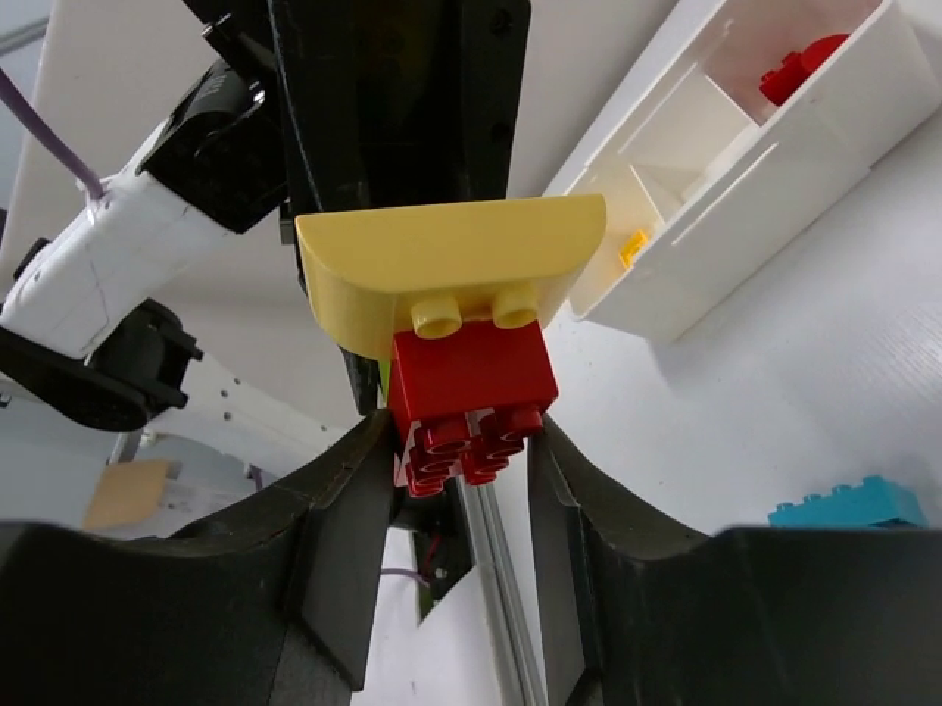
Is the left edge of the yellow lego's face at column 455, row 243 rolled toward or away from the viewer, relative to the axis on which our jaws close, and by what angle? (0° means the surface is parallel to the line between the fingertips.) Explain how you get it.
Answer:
Normal (right, down, forward): x=0.17, y=-0.34, z=-0.93
Line between the fingertips: x=1.00, y=0.00, z=-0.03
Result: Toward the viewer by 11 degrees
